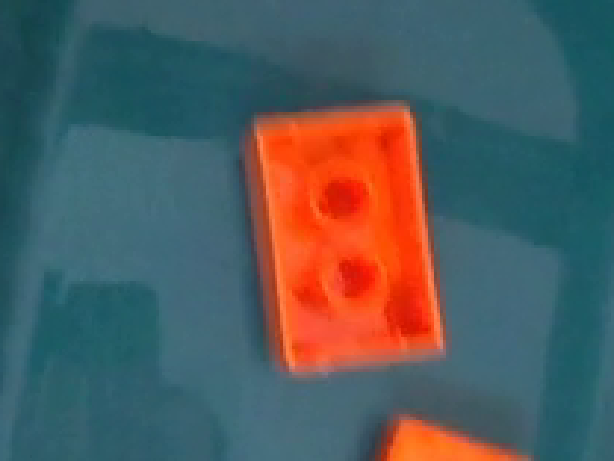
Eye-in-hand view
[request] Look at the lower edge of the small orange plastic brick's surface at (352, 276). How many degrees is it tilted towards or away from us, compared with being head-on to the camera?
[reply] away by 2°
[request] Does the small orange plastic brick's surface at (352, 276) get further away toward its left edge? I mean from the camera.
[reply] no
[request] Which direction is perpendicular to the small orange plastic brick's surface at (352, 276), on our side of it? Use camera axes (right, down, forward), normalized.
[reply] x=0.11, y=0.00, z=-0.99
